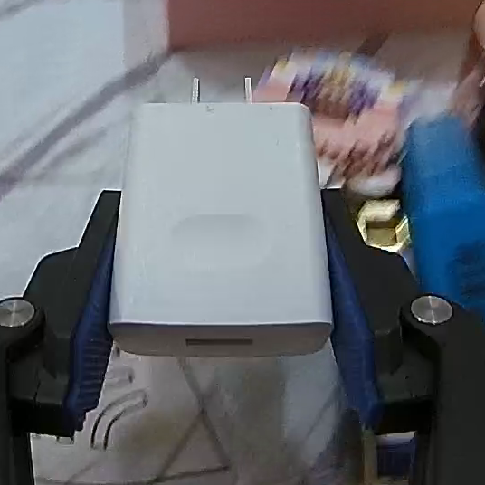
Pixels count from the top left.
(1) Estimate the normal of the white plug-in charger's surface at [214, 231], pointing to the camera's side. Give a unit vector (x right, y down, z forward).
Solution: (0.03, -0.48, -0.88)
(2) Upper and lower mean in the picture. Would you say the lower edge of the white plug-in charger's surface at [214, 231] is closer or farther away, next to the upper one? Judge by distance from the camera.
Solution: Closer.
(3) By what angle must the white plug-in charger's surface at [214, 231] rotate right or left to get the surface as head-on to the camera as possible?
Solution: 0°.
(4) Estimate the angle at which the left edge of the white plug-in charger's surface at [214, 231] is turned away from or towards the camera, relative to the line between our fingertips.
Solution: 1° away.
